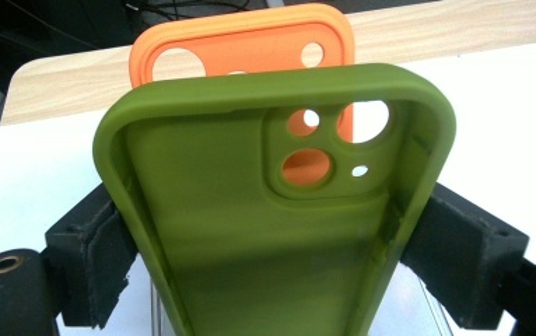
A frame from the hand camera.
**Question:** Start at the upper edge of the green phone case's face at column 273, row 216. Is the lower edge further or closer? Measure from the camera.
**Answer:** further

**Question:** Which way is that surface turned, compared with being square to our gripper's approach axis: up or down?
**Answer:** down

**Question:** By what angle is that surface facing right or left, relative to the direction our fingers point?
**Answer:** right by 2°

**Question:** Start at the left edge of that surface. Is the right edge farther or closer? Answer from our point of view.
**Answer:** farther

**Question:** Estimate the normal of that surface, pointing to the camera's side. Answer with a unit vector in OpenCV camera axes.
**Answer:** x=0.12, y=0.51, z=-0.85

